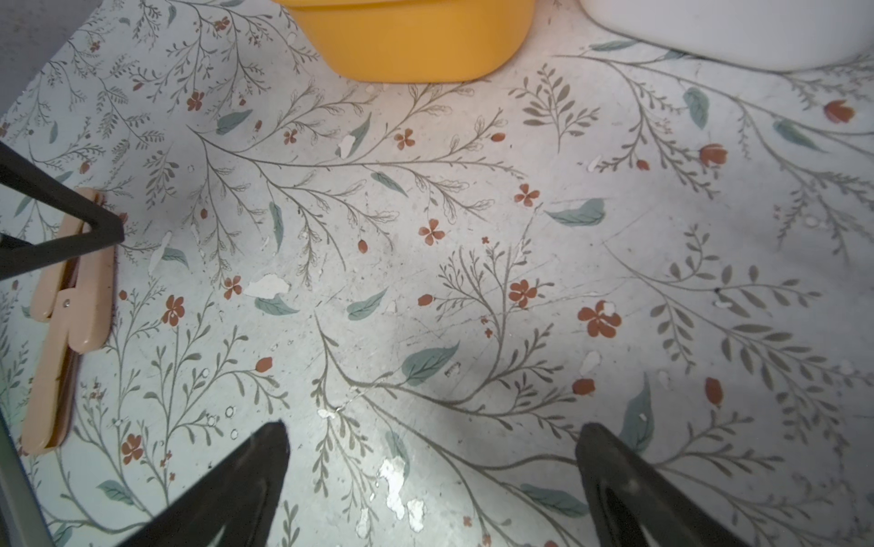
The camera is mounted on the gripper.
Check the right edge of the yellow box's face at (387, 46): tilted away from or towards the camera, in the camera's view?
towards
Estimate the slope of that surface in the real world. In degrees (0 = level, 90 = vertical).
83°
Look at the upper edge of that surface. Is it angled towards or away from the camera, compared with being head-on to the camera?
towards
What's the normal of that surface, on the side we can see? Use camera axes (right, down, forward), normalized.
[-0.18, 0.98, -0.08]
